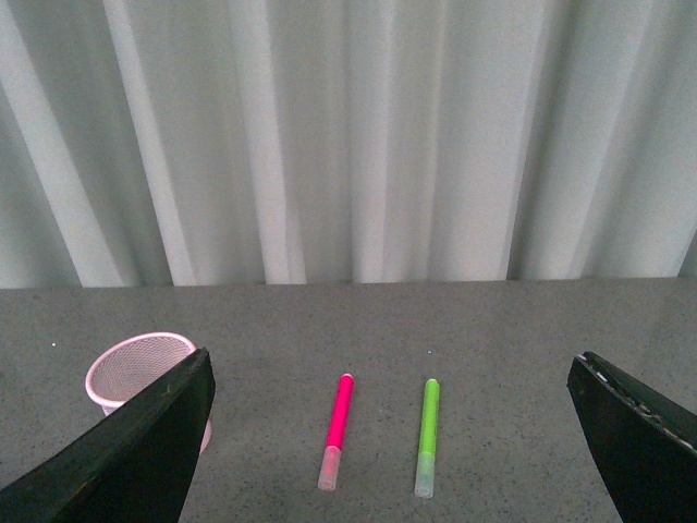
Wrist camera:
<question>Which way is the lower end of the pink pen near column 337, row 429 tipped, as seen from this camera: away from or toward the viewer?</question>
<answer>toward</answer>
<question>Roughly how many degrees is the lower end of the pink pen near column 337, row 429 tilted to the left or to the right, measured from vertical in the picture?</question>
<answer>left by 12 degrees</answer>
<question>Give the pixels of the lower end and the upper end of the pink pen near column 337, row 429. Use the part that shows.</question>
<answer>column 325, row 490 and column 348, row 374</answer>
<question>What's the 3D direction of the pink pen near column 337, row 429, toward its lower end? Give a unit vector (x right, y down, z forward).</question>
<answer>(-0.15, 0.52, -0.84)</answer>
